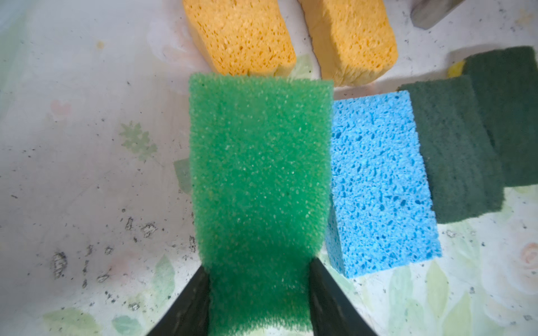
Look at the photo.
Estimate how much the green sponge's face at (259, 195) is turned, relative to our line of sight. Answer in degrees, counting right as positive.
8
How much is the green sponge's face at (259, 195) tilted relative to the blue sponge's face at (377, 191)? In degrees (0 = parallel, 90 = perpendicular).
5°
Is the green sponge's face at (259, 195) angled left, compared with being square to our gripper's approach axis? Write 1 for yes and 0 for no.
0
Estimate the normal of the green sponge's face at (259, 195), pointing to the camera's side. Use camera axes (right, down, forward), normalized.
(0.19, 0.00, -0.98)
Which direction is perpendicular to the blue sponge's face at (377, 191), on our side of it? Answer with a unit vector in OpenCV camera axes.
(0.12, -0.04, -0.99)
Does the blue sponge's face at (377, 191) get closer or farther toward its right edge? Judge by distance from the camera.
Farther
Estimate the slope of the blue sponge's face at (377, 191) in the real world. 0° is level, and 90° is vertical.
0°
